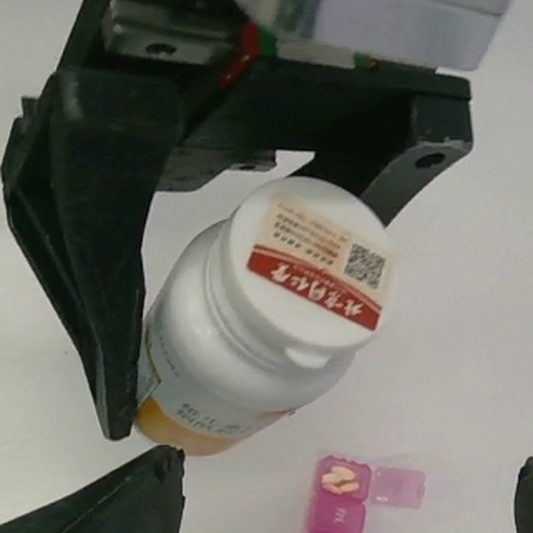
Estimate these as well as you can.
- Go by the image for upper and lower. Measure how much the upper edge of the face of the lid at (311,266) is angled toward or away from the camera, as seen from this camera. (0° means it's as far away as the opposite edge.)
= away from the camera by 26°
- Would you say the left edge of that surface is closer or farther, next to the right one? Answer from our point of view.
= closer
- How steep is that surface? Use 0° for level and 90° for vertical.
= 6°
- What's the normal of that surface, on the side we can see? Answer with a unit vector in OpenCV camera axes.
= x=0.36, y=-0.41, z=-0.84
